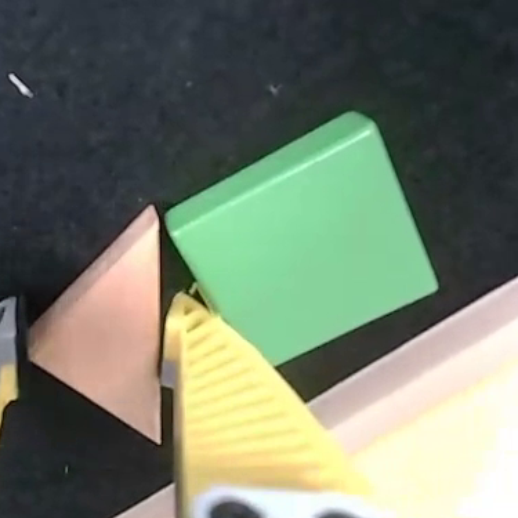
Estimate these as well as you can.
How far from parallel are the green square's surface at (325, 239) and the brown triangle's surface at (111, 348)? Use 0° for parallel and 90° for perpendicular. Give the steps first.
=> Normal (right, down, forward): x=0.27, y=0.45, z=-0.85
Other normal: x=0.30, y=0.47, z=-0.83
Result: 3 deg
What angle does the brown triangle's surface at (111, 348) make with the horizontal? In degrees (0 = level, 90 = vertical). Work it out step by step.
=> Normal (right, down, forward): x=0.30, y=0.47, z=-0.83
Up: x=0.28, y=0.48, z=-0.83
Result: 1 deg
